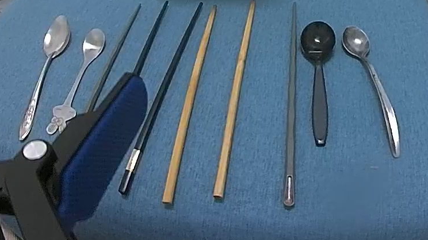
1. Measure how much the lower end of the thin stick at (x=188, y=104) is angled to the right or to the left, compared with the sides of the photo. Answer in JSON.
{"direction": "left", "degrees": 14}
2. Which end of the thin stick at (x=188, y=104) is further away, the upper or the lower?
Upper.
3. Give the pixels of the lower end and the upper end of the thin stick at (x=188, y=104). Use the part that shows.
(x=166, y=204) and (x=214, y=5)
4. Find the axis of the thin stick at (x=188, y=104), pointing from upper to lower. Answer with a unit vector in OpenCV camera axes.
(-0.16, 0.83, -0.53)
